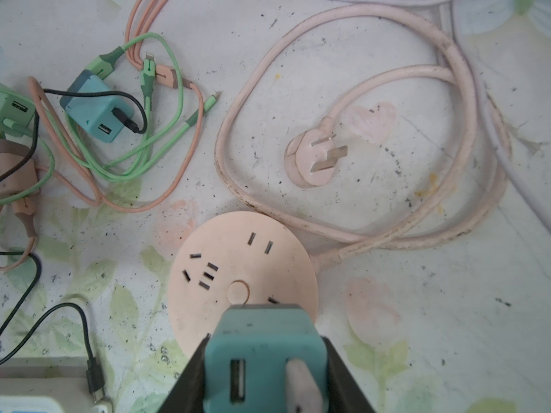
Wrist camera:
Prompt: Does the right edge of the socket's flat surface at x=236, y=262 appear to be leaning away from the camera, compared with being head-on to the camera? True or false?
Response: false

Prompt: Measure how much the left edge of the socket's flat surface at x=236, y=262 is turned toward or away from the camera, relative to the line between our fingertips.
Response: away by 11 degrees

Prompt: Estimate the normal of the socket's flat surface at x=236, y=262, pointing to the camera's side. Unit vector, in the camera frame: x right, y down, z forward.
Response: x=-0.15, y=-0.21, z=-0.97

